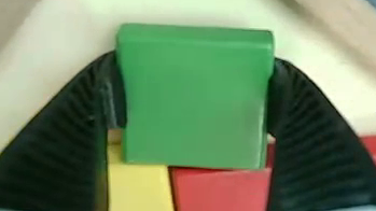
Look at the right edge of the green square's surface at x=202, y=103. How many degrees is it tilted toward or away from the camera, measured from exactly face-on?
3° toward.
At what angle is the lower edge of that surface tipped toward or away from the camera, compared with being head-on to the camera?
34° away.
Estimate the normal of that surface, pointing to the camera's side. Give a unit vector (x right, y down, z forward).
x=-0.07, y=0.56, z=-0.82
